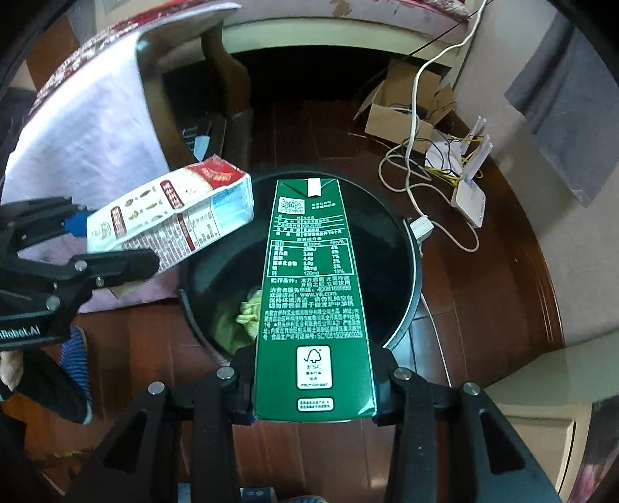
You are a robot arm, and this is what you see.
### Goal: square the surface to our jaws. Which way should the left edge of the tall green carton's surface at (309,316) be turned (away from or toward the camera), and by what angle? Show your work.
Normal (right, down, forward): (-0.02, -0.67, -0.74)
Line between the fingertips: (1.00, 0.00, -0.01)
Result: turn it toward the camera by 1 degree

